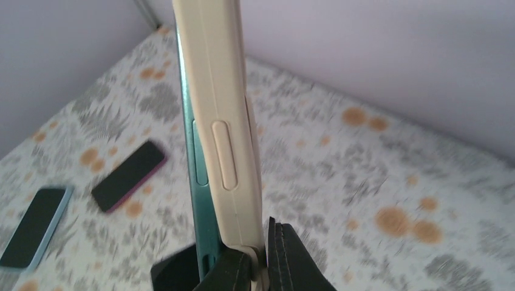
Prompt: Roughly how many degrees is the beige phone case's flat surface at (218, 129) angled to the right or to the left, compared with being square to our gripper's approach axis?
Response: to the right by 7°

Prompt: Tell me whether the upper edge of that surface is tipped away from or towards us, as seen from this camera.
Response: towards us

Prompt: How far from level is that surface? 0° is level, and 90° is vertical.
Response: 56°

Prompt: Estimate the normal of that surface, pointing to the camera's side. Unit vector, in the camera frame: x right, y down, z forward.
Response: [0.10, 0.36, -0.93]

